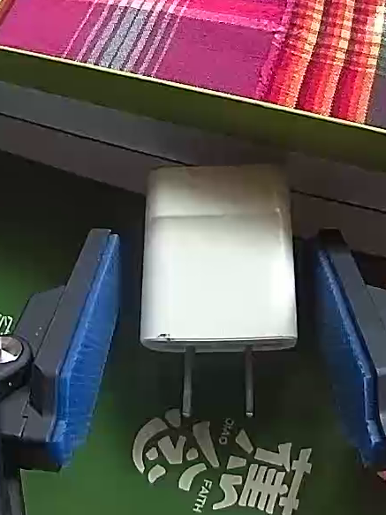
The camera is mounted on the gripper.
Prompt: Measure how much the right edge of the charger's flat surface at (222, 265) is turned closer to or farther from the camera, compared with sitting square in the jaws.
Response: 4 deg closer to the camera.

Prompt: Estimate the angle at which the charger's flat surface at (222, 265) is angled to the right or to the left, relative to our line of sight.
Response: 2 deg to the left.

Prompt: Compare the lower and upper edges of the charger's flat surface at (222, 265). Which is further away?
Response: The upper edge.

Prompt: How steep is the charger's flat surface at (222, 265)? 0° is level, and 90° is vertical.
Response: 3 deg.

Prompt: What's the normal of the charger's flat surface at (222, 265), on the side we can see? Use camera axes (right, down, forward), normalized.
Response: x=-0.09, y=-0.27, z=-0.96

